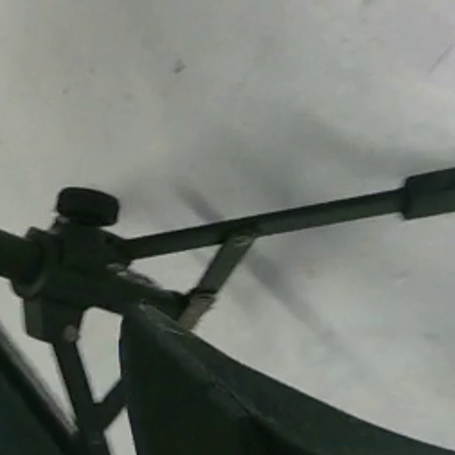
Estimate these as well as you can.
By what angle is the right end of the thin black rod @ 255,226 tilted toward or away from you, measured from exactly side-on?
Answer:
toward by 2°
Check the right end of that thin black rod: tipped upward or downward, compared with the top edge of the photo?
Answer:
up
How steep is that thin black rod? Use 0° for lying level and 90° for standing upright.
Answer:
36°
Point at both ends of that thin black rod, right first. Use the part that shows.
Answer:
406,199 and 123,250
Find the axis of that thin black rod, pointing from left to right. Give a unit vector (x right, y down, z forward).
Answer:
[0.98, -0.19, -0.06]
